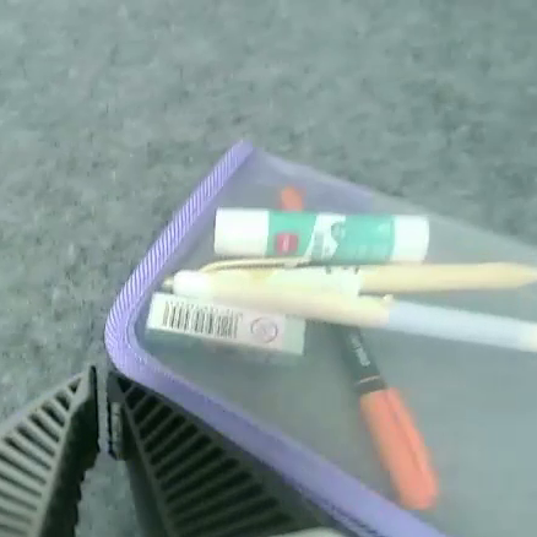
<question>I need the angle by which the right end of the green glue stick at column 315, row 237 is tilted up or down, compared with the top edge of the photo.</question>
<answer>down by 3°</answer>
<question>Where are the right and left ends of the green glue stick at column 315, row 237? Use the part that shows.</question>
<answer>column 428, row 243 and column 214, row 232</answer>
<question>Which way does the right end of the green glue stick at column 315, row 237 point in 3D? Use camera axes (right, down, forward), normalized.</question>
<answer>x=1.00, y=0.08, z=-0.02</answer>
